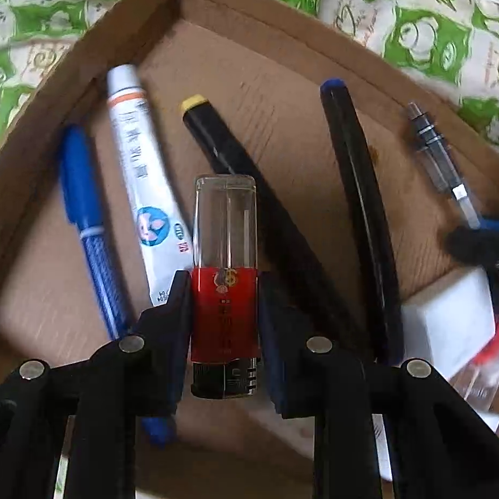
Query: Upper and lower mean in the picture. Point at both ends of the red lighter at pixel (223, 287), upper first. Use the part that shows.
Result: (226, 175) and (220, 398)
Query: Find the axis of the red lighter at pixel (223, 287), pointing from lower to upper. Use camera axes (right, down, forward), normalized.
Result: x=0.01, y=-1.00, z=0.08
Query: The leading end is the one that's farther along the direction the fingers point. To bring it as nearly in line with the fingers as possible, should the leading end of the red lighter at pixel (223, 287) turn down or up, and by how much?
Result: Turn it 61° down.
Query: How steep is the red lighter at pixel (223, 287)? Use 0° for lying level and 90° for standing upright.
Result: 2°.
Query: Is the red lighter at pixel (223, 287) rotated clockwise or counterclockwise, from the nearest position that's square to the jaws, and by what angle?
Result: 1° clockwise.
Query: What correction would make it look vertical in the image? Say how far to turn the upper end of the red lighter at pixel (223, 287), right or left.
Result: Turn it 1° left.
